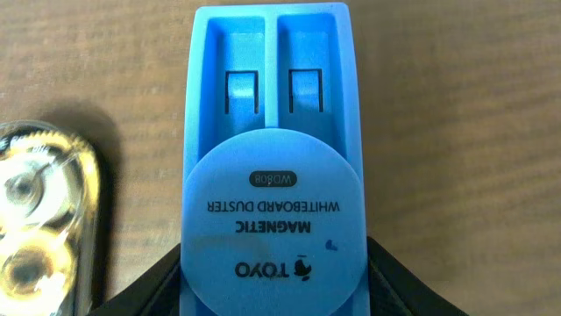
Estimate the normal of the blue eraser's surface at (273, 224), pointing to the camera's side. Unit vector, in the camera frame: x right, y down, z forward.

x=0.00, y=-0.14, z=-0.99

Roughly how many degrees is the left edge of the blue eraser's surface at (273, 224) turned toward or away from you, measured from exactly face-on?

away by 2°

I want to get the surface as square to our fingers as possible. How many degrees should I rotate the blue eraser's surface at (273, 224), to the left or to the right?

0°

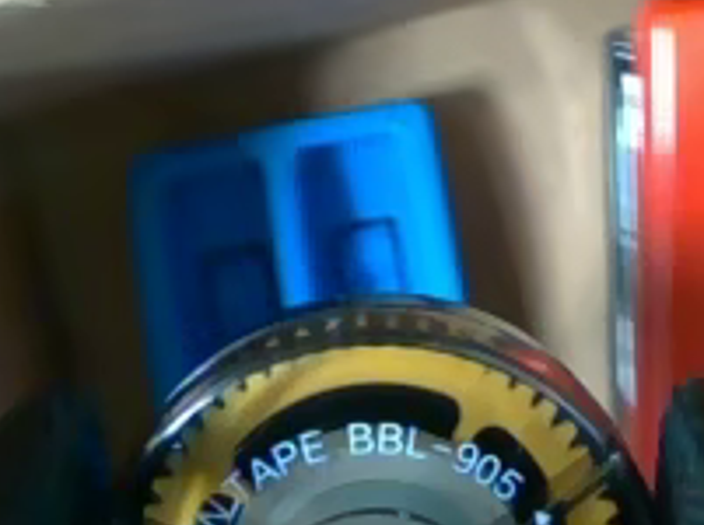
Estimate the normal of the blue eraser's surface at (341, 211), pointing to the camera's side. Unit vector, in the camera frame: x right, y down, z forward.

x=-0.14, y=0.12, z=-0.98

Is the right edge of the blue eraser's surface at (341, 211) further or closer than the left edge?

closer

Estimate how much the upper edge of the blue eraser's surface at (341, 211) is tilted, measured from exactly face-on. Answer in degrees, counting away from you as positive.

-4

